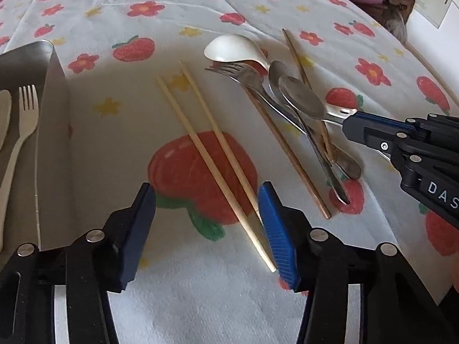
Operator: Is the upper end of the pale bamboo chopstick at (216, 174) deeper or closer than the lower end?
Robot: Deeper
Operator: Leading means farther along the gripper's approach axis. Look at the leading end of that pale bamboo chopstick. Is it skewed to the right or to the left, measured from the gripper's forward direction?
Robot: Left
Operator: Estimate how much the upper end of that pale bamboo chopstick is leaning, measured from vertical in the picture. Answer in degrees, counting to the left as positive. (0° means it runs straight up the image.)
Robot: 31
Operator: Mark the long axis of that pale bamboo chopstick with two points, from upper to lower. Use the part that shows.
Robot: (158, 75) and (275, 270)
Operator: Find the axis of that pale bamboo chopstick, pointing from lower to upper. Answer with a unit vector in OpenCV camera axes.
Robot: (-0.50, -0.79, 0.35)
